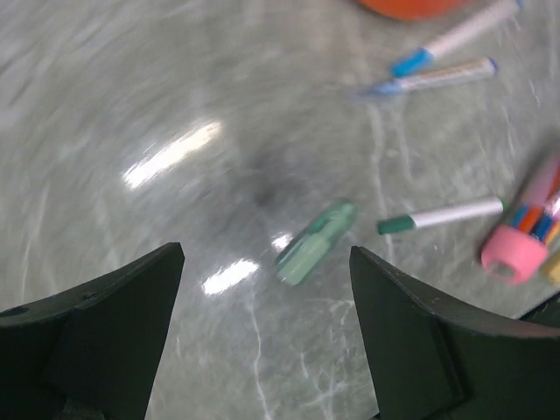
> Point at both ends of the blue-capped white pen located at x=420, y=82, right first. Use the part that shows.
x=497, y=66 and x=354, y=95
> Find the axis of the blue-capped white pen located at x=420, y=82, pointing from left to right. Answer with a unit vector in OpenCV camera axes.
x=0.97, y=-0.23, z=0.11
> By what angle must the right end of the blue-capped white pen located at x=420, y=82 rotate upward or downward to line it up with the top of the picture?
turn it 11 deg down
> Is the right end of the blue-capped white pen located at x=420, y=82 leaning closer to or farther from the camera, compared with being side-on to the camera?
farther
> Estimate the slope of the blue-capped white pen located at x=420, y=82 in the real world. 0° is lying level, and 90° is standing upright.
0 deg
